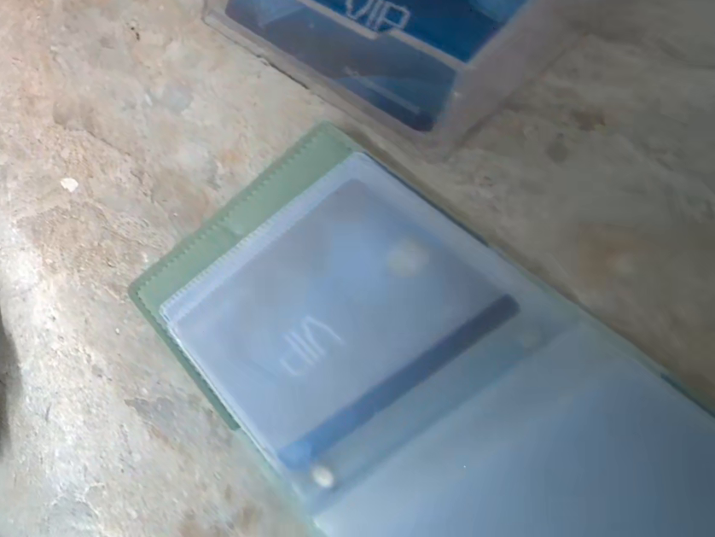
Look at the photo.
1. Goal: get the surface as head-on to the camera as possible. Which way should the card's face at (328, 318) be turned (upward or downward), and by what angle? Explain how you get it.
Normal (right, down, forward): x=-0.06, y=-0.18, z=-0.98
Result: Turn it downward by 7 degrees
